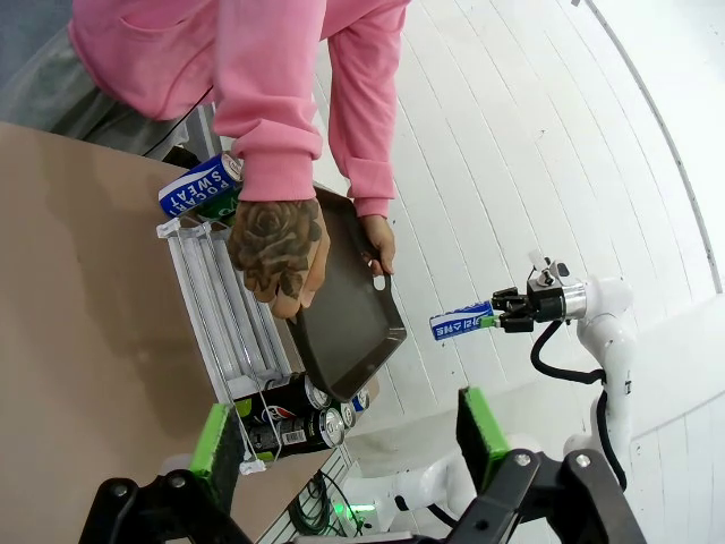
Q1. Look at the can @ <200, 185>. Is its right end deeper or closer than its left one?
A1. closer

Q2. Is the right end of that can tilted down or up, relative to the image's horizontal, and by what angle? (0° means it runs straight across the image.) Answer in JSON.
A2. {"direction": "up", "degrees": 29}

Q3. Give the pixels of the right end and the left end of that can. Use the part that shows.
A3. <240, 163> and <161, 207>

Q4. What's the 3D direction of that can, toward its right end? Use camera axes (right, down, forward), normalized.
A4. [0.91, -0.33, -0.24]

